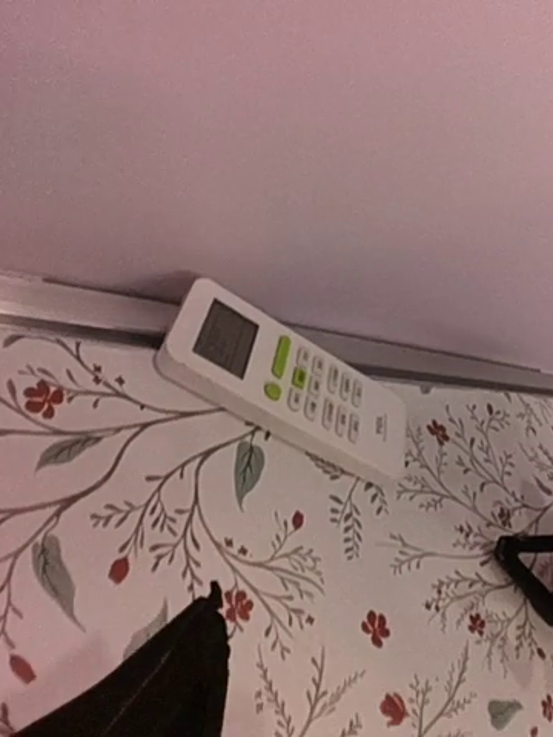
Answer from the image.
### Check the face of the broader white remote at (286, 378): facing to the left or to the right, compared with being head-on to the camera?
right

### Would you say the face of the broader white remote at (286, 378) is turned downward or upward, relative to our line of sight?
up

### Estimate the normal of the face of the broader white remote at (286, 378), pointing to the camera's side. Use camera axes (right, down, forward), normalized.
[0.52, -0.48, -0.70]

